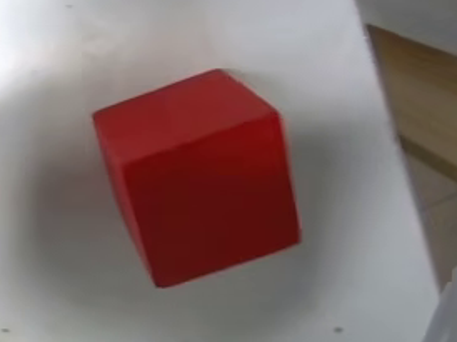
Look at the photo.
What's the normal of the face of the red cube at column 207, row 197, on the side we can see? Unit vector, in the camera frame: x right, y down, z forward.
x=0.33, y=0.43, z=-0.84

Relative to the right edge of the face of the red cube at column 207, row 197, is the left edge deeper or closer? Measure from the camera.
Closer.

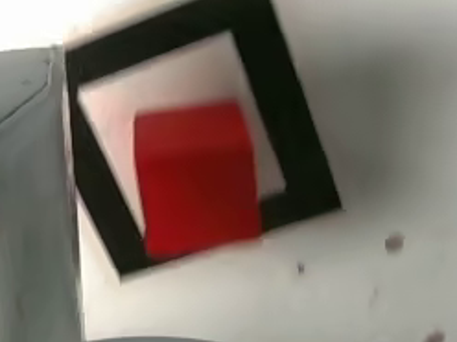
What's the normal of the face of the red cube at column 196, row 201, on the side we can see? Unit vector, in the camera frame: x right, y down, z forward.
x=0.12, y=0.41, z=-0.90

